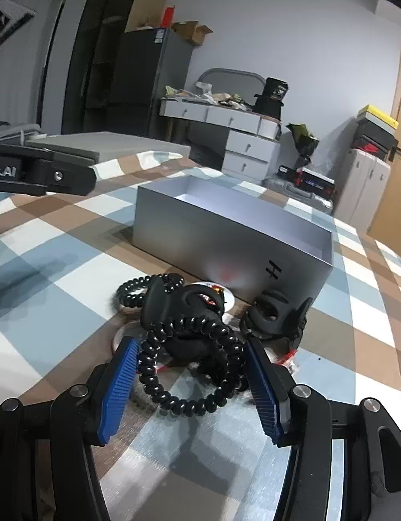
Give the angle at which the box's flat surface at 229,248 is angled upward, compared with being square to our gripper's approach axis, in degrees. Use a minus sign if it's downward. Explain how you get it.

Normal (right, down, forward): x=-0.46, y=0.37, z=-0.81
Fingers: x=-0.04, y=-0.19, z=0.98
Result: -15

